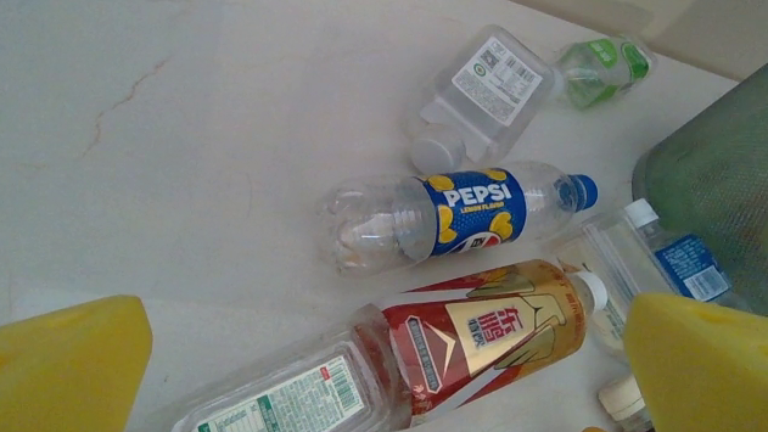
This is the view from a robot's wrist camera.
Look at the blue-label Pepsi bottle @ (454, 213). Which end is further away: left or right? Right.
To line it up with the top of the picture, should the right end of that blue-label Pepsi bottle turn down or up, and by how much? Turn it down by 10°.
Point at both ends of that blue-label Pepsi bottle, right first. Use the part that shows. (596, 187) and (321, 237)
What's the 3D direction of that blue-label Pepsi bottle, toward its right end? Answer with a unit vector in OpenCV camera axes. x=0.89, y=-0.15, z=0.44
